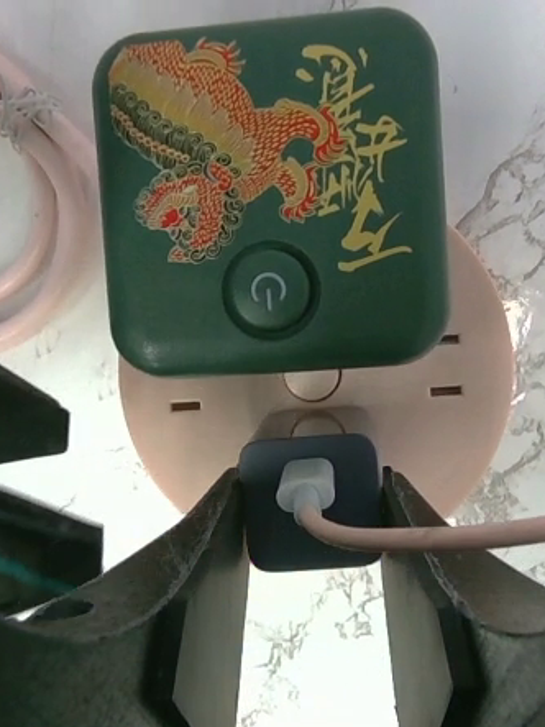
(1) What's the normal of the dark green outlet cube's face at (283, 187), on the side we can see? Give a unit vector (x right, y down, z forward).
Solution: [-0.15, 0.03, -0.99]
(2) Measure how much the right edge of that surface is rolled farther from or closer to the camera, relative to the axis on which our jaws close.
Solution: Closer to the camera by 4 deg.
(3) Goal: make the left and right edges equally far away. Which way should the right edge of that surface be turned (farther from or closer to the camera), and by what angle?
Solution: Turn it farther from the camera by 8 deg.
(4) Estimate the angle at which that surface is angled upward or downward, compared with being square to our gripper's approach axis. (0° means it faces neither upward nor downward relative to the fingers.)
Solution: Upward by 45 deg.
